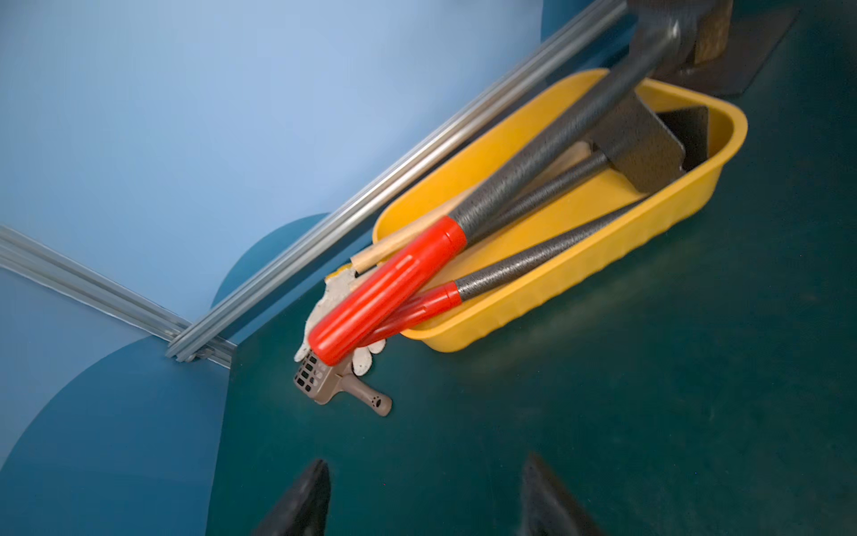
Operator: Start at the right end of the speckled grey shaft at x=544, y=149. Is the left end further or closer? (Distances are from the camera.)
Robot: Closer.
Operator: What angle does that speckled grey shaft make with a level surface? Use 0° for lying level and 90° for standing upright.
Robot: 7°.
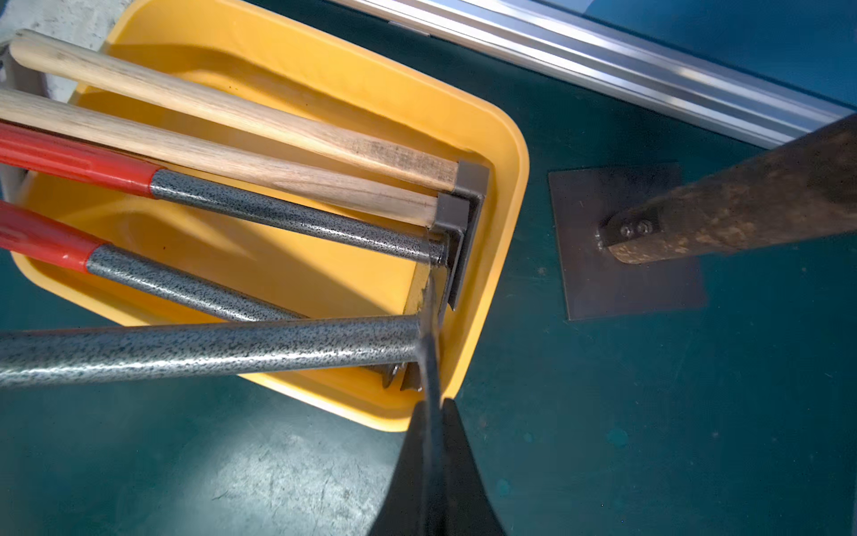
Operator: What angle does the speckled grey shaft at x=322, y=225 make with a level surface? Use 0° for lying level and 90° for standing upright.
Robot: 13°.
